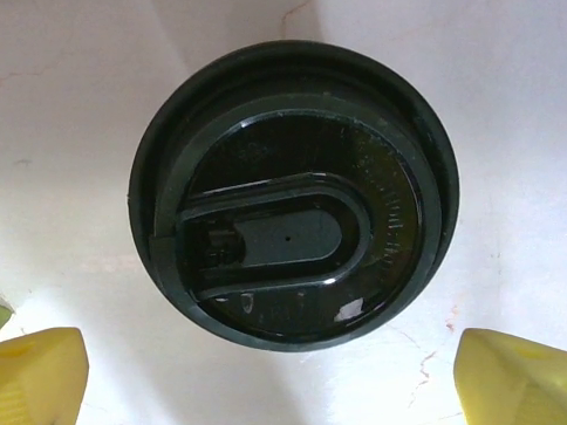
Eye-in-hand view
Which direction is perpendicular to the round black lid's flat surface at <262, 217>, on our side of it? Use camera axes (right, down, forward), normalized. x=0.12, y=0.50, z=-0.86
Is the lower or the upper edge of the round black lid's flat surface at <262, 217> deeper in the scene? The lower edge.
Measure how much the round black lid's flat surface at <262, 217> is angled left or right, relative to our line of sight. 5° right.
